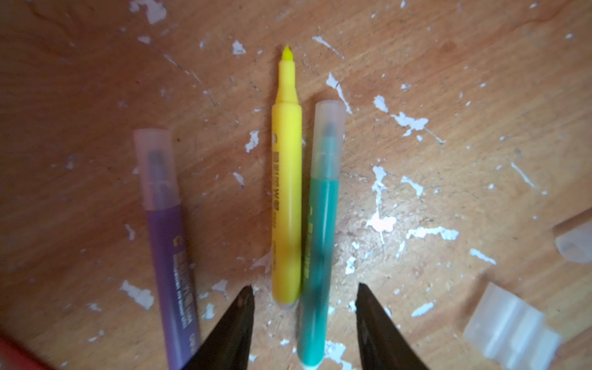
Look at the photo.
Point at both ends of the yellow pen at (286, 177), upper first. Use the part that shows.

(286, 46) and (286, 308)

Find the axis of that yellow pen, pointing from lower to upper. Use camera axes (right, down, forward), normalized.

[0.00, -0.99, -0.11]

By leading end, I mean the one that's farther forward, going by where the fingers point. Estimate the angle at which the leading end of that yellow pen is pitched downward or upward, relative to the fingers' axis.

68° upward

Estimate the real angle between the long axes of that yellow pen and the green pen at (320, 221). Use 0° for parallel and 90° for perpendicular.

4°

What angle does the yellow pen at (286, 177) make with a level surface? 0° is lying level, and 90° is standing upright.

1°

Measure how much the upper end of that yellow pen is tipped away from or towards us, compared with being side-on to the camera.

6° towards us

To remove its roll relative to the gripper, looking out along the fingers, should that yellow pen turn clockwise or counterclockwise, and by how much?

turn it 1° counterclockwise

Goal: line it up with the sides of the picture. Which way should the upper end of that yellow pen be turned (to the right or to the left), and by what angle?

0°

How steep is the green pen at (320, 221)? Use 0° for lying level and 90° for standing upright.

0°

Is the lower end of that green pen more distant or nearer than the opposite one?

more distant

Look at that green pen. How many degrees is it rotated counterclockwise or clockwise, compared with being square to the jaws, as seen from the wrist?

5° clockwise

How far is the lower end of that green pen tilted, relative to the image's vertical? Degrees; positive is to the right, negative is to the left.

-5

